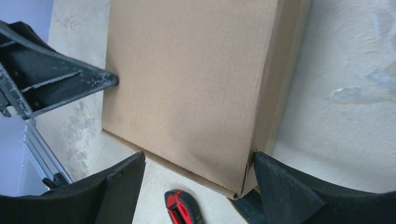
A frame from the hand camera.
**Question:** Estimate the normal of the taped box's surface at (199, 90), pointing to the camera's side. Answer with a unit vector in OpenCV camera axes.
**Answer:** [-0.59, 0.04, -0.80]

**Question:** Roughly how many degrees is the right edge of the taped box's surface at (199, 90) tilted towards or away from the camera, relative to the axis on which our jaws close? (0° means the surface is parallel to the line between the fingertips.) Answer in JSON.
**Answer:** {"direction": "towards", "degrees": 36}

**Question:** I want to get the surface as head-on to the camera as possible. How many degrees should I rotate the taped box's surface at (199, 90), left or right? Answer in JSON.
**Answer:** {"turn": "right", "degrees": 36}

